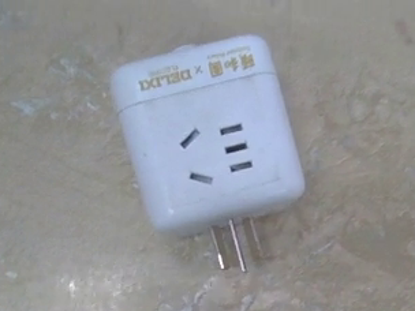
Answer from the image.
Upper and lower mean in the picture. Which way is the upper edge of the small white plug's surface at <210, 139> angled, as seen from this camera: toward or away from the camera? Away from the camera.
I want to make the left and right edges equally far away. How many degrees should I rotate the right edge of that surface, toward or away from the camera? 0°.
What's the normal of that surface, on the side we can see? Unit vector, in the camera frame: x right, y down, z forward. [-0.01, -0.16, -0.99]
